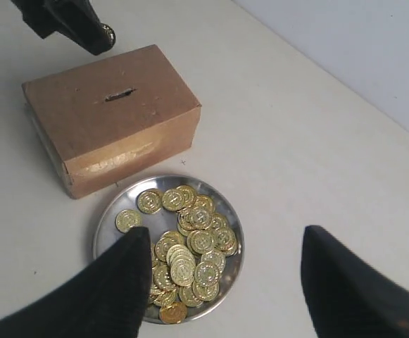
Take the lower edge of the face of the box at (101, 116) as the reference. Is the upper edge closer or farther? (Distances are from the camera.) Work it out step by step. Normal (right, down, forward): x=0.14, y=-0.49, z=-0.86
Result: Farther
